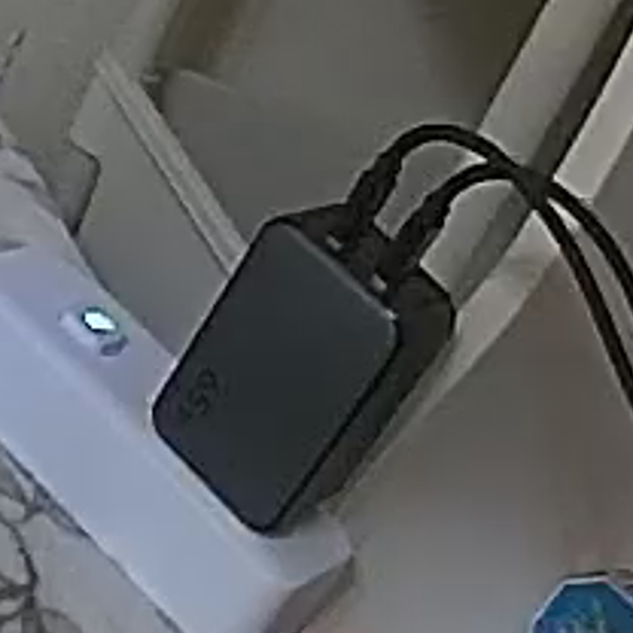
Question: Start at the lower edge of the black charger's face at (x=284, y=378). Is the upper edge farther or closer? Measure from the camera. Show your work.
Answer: Normal (right, down, forward): [-0.41, 0.18, -0.89]
Result: closer

